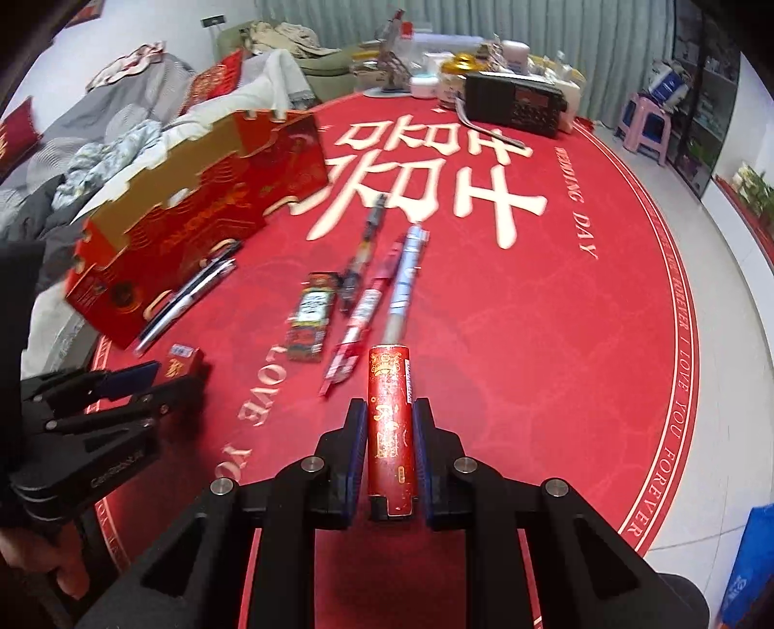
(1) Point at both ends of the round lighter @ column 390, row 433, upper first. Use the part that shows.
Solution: column 386, row 345 and column 393, row 520
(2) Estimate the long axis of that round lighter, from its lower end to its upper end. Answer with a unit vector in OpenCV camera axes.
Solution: [-0.03, -0.80, 0.60]
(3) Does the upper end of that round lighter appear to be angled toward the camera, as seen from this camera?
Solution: no
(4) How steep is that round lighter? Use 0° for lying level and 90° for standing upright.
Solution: 2 degrees
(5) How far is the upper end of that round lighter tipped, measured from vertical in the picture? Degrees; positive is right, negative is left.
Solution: -2
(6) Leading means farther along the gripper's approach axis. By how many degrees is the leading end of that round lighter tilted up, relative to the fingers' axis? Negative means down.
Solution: 41
